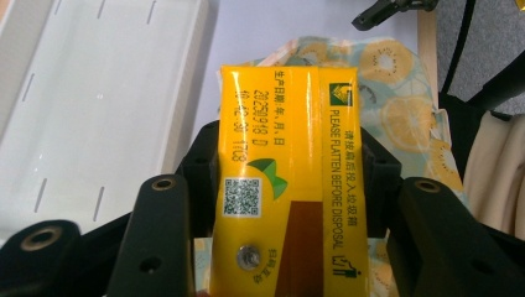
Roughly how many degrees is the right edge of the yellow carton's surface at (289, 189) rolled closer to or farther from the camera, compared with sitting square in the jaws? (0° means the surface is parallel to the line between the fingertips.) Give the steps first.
Normal (right, down, forward): [0.02, -0.22, -0.98]
Line between the fingertips: [1.00, 0.00, 0.00]
Result: farther by 1 deg
